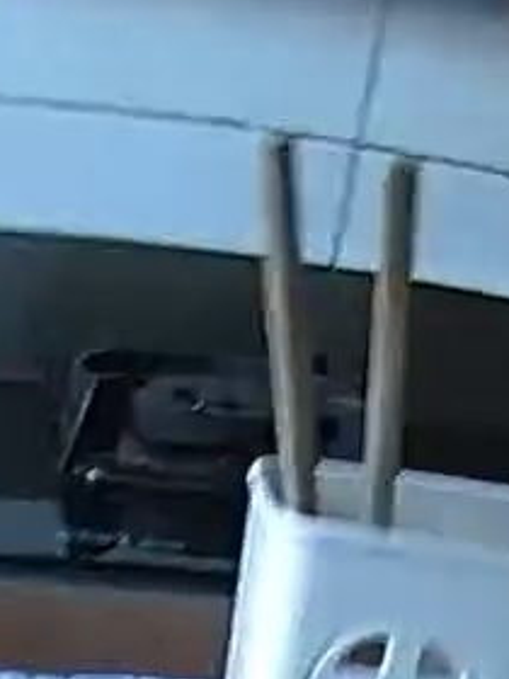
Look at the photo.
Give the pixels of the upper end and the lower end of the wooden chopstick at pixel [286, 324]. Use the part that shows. [272, 134] and [301, 515]
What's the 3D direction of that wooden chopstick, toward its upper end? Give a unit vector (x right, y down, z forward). x=-0.08, y=-0.88, z=-0.47
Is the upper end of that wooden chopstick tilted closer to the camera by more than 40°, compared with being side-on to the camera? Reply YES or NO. NO
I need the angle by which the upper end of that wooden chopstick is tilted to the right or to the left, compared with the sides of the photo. 4° left
